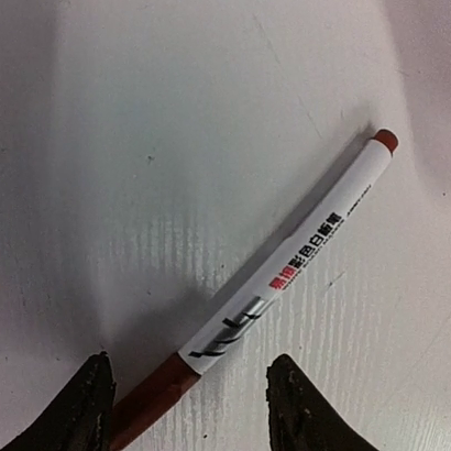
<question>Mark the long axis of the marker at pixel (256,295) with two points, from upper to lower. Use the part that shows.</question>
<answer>(391,132) and (101,441)</answer>
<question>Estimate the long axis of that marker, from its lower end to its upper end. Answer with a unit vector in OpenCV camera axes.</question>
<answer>(0.68, -0.72, 0.13)</answer>
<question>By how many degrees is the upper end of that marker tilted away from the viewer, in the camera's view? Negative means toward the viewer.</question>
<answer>4</answer>
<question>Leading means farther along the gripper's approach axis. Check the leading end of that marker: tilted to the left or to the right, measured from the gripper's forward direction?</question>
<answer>to the right</answer>
